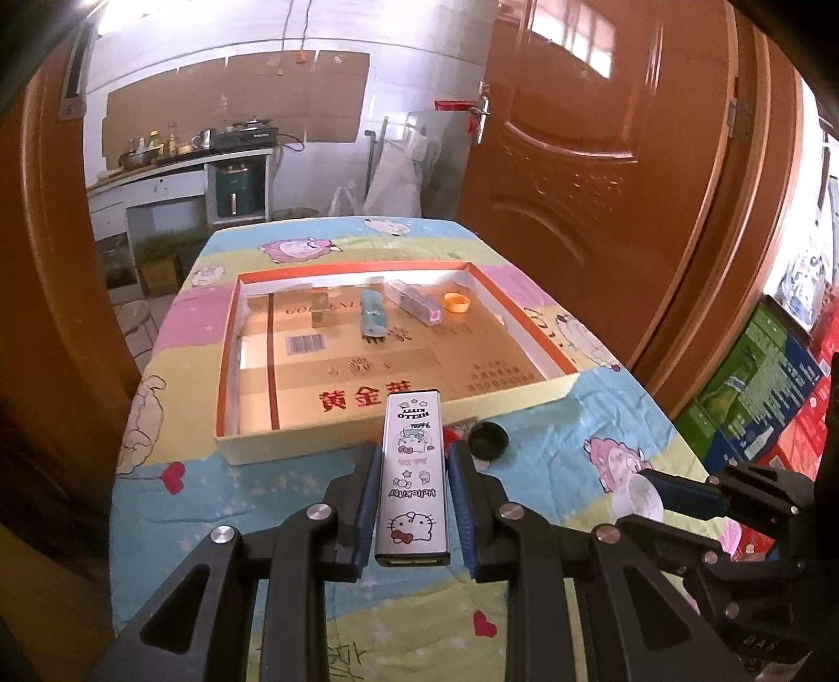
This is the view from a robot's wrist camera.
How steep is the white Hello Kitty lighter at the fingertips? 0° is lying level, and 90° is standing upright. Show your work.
Ends: lower [412, 567]; upper [412, 389]
Axis, upper to lower (right, down, forward): (0.02, 0.64, -0.77)
Up: (0.17, -0.78, -0.60)
Result: 2 degrees

